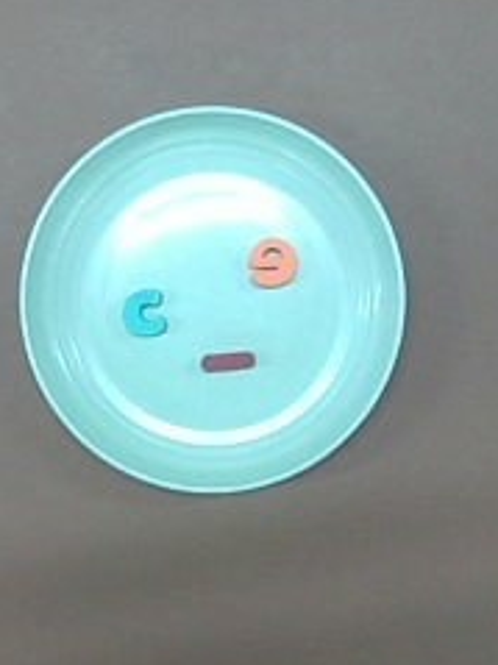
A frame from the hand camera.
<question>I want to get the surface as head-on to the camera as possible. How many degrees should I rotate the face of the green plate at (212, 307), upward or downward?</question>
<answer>turn it 1° upward</answer>
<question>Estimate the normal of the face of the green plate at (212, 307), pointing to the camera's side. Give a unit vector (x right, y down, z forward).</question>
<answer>(0.02, 0.04, -1.00)</answer>
